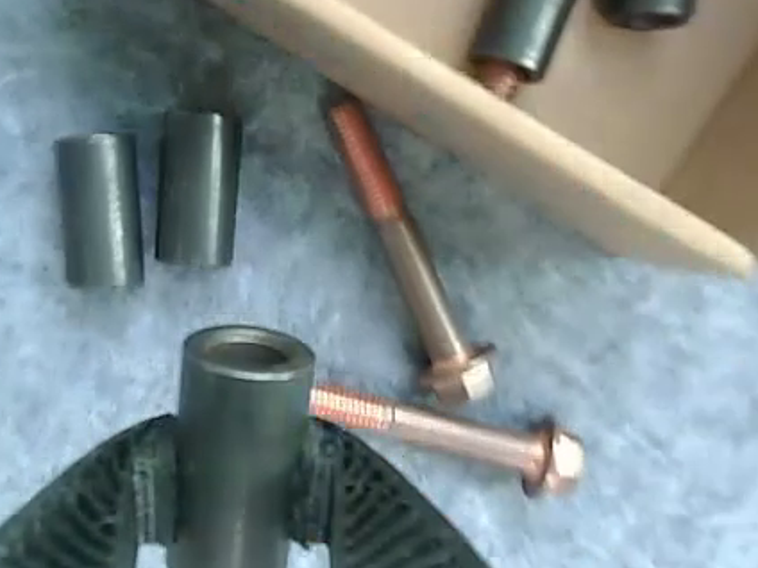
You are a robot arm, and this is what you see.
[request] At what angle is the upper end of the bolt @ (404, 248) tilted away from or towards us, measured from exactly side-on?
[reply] 2° towards
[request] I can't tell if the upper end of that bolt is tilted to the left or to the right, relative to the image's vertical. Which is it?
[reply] Left
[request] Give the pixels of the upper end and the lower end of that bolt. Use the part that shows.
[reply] (337, 96) and (471, 401)
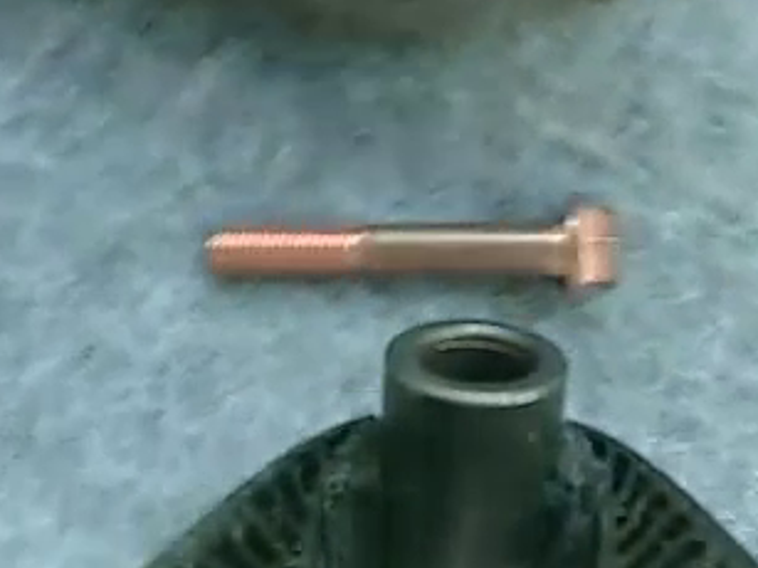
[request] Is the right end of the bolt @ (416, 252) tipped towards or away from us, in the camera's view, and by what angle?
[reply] 11° towards
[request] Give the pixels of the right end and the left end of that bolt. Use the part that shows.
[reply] (618, 250) and (206, 254)
